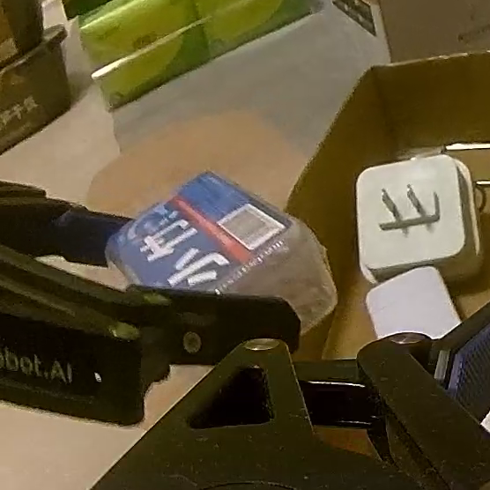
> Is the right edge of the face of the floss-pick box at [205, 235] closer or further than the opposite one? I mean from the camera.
Closer
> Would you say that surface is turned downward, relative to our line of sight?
No
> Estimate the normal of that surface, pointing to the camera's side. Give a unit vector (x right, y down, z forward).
x=-0.38, y=-0.77, z=-0.51
